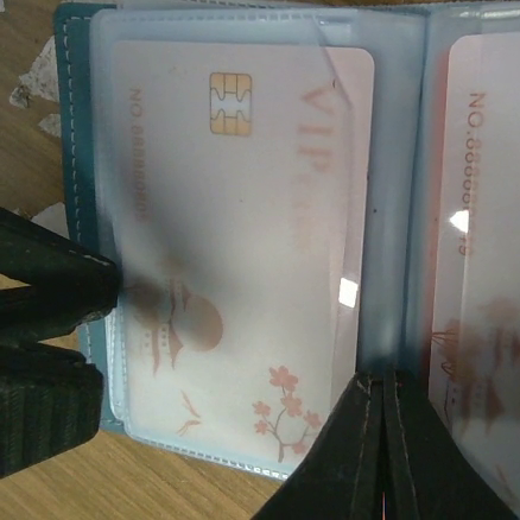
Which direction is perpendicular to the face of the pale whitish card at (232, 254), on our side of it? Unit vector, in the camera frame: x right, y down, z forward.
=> [-0.49, 0.24, -0.84]
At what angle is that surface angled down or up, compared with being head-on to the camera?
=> down by 16°
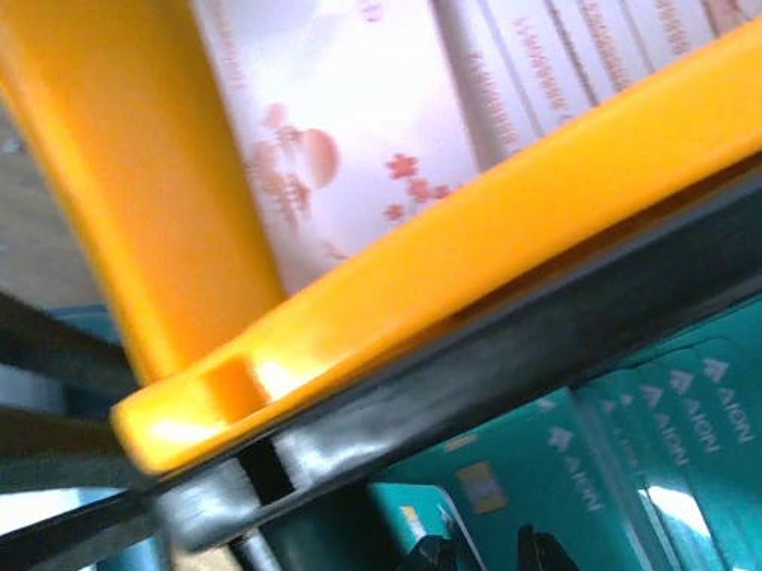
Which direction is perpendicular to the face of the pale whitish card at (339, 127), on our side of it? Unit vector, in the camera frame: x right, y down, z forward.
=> [-0.42, -0.03, -0.90]
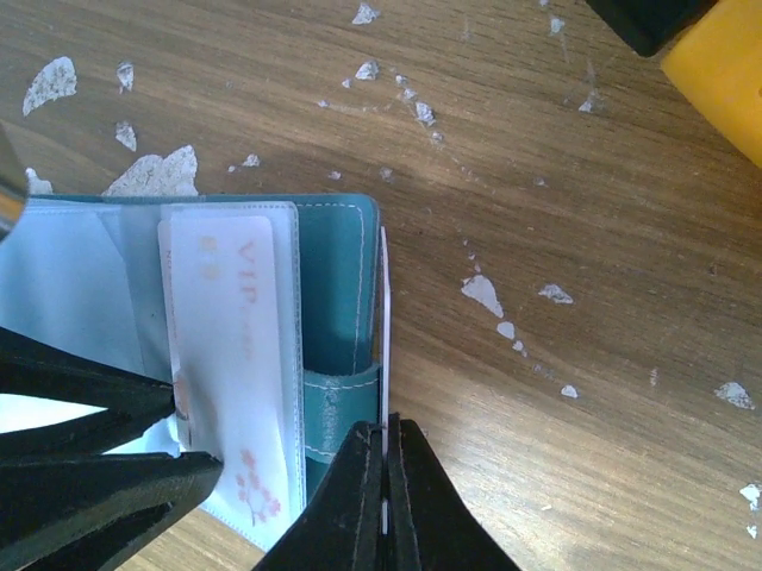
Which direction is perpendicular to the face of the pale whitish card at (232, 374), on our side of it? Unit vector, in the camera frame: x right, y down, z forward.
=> [-0.58, 0.13, -0.80]
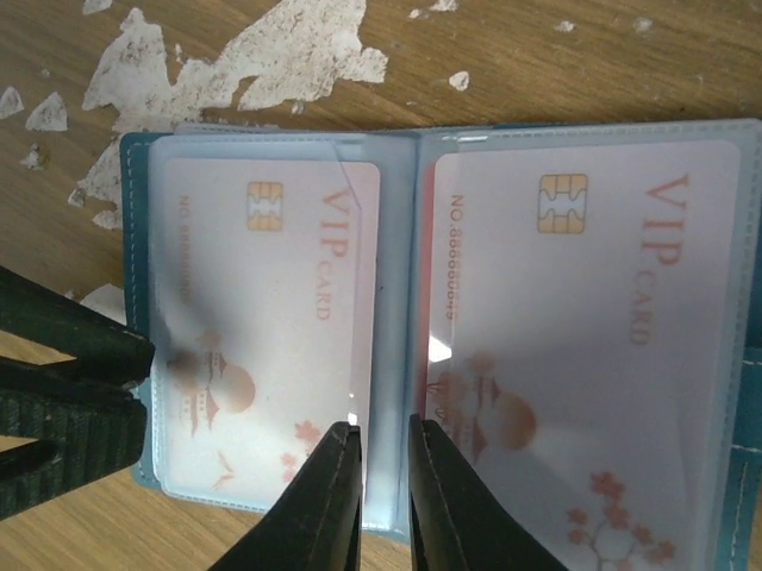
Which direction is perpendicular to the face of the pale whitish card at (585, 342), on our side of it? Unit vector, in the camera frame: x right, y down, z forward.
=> [-0.41, 0.11, -0.90]
